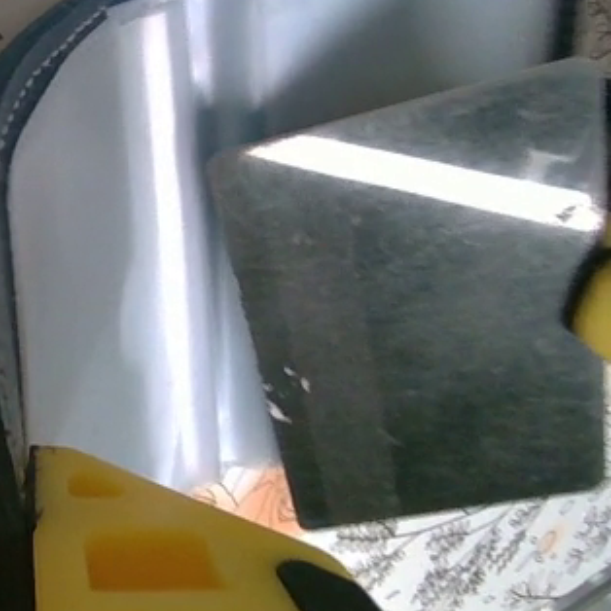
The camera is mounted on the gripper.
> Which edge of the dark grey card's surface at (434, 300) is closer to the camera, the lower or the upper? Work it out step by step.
Normal (right, down, forward): (0.34, 0.49, -0.80)
Result: Upper
